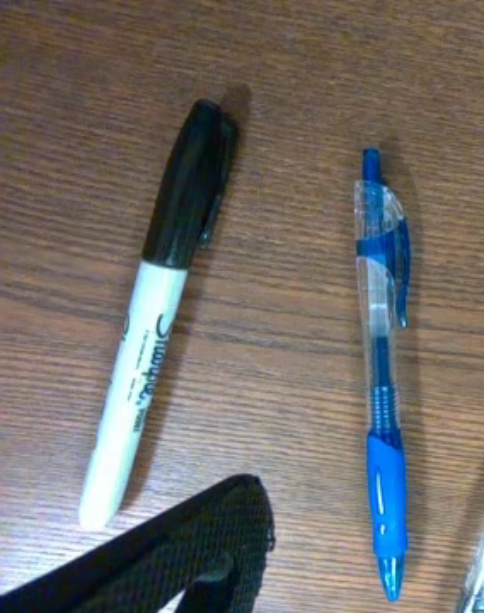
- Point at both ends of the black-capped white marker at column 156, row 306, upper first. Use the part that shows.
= column 217, row 104 and column 89, row 530
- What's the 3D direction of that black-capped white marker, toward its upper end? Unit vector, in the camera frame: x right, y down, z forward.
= [0.26, -0.95, -0.20]
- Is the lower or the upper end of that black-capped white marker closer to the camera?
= upper
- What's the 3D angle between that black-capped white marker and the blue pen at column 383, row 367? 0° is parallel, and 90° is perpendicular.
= 19 deg
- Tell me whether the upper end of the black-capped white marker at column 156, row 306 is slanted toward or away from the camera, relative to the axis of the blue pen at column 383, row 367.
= toward
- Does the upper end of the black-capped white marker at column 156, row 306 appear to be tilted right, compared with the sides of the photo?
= yes
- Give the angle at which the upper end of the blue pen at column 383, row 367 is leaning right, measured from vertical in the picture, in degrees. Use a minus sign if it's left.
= -1
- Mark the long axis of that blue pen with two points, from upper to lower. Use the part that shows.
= column 380, row 147 and column 389, row 603
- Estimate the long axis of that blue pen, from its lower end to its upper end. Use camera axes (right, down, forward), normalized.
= [-0.02, -1.00, -0.03]
